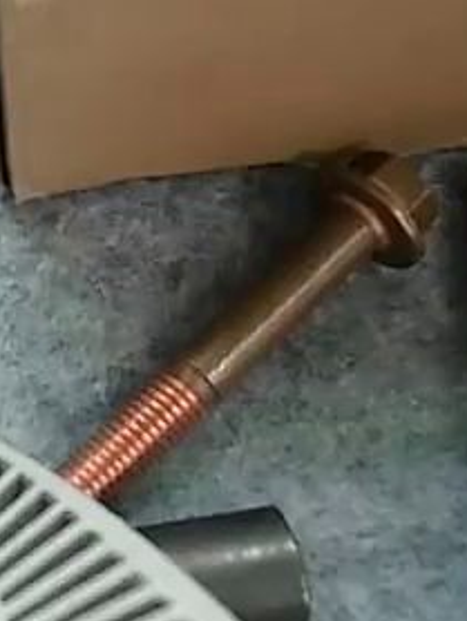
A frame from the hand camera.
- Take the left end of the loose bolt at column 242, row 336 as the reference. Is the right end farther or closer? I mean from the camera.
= farther
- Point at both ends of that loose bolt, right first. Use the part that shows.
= column 421, row 172 and column 77, row 489
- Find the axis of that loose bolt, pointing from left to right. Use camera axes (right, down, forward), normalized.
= (0.69, -0.66, 0.29)
